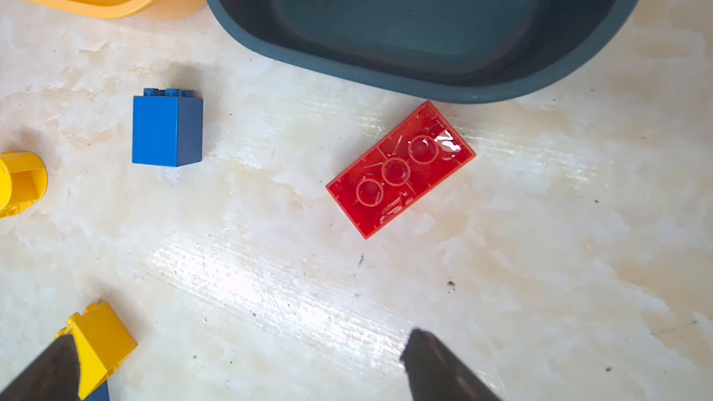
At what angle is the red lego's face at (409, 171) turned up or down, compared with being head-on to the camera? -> Down by 3°.
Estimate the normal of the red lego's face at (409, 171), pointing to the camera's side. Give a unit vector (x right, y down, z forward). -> [-0.15, 0.12, -0.98]
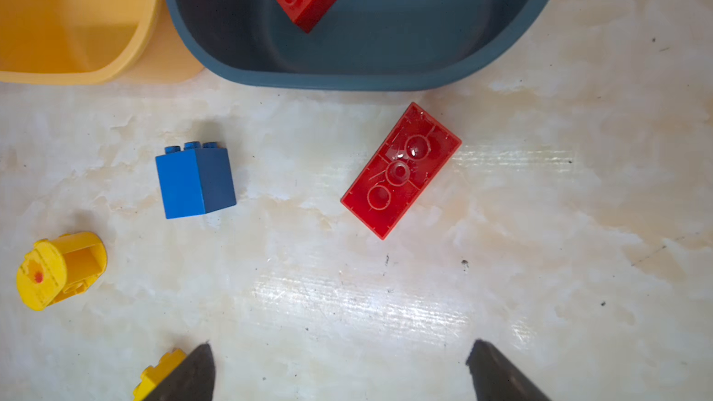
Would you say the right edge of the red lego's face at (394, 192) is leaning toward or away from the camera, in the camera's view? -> Toward.
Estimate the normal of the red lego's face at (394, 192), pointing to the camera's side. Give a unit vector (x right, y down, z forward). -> [-0.27, 0.12, -0.96]
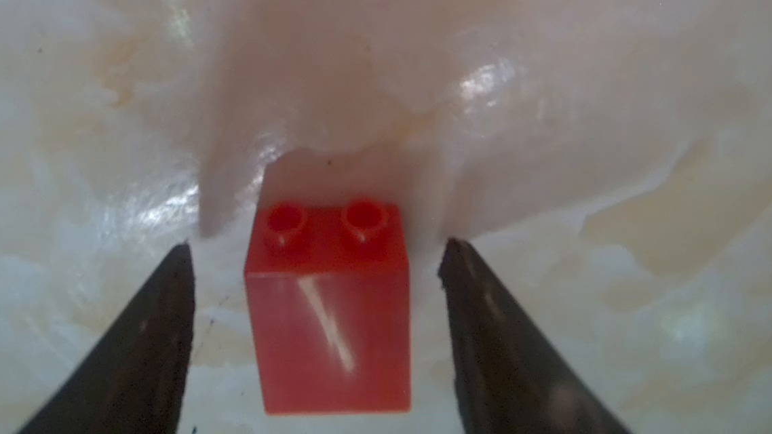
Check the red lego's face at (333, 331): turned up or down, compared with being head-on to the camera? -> Down.
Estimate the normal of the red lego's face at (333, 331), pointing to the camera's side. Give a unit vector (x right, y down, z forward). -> [0.10, 0.67, -0.73]
